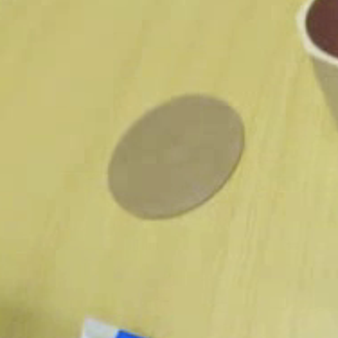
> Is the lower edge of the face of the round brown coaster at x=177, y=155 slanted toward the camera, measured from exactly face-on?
yes
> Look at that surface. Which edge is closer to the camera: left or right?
the right edge
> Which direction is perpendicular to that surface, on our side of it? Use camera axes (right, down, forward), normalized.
(-0.46, -0.54, -0.70)
